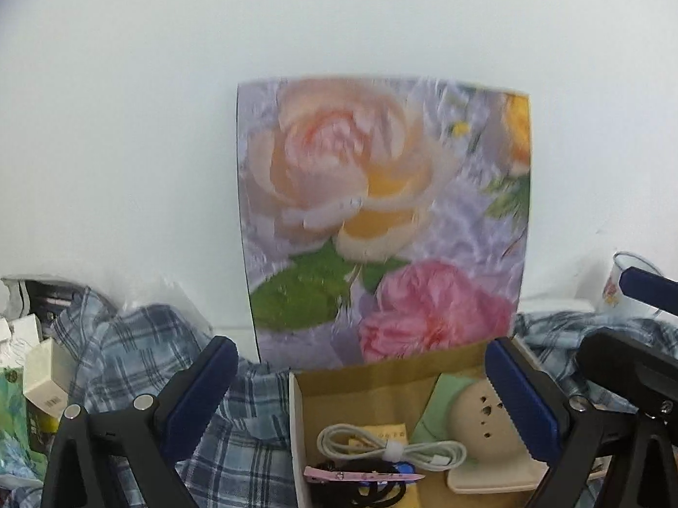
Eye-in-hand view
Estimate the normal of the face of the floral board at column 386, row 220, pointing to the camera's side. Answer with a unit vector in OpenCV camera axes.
(0.01, 0.24, -0.97)

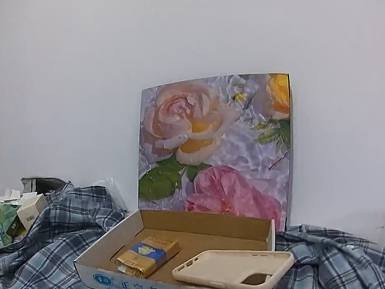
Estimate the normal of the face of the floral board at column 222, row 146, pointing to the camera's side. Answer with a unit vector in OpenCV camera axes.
(-0.43, -0.16, -0.89)

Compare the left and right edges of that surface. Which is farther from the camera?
the left edge

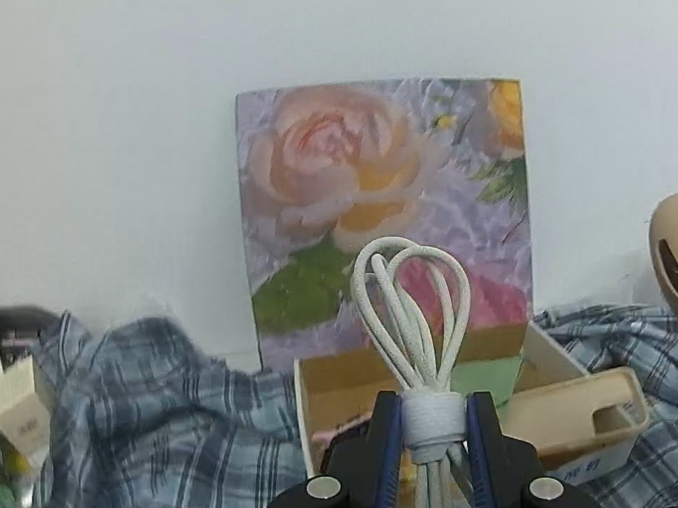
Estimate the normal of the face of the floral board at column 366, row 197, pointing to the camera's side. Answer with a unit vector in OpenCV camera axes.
(-0.01, 0.07, -1.00)

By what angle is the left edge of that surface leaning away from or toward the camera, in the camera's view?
toward the camera by 3 degrees

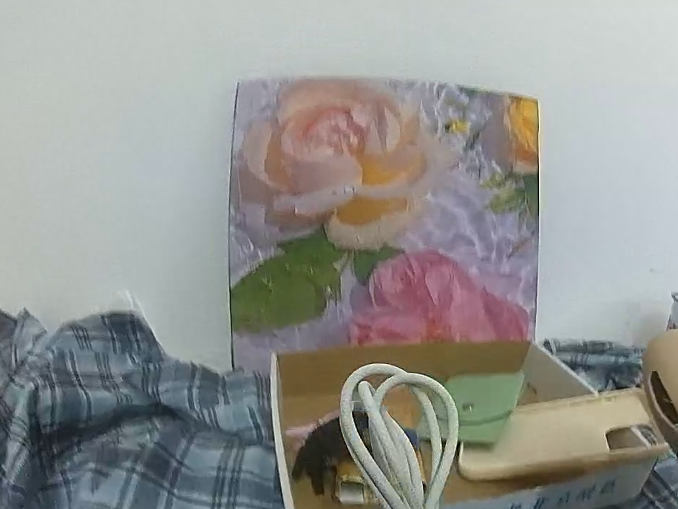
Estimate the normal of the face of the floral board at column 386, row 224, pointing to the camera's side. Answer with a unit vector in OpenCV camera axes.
(0.04, -0.06, -1.00)

